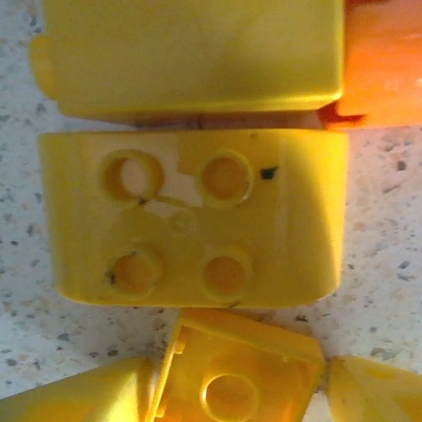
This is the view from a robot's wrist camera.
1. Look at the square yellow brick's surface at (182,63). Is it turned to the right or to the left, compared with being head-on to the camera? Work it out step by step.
Normal (right, down, forward): x=-0.12, y=0.18, z=-0.98
Result: To the left
